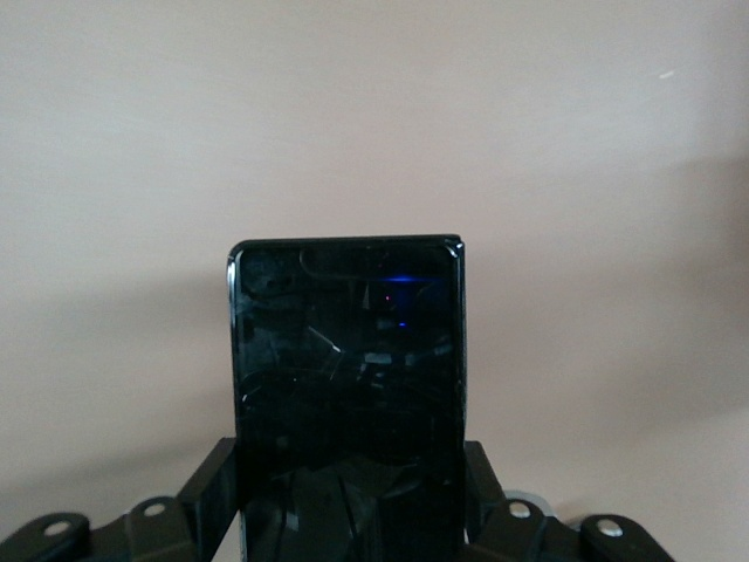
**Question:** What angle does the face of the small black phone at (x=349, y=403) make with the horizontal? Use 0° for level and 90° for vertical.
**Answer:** 25 degrees

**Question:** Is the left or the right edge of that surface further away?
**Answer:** the left edge

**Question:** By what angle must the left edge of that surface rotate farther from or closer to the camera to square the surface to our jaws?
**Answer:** turn it 6 degrees closer to the camera

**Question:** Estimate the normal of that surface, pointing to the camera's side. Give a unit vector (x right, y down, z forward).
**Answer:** x=-0.12, y=0.06, z=-0.99

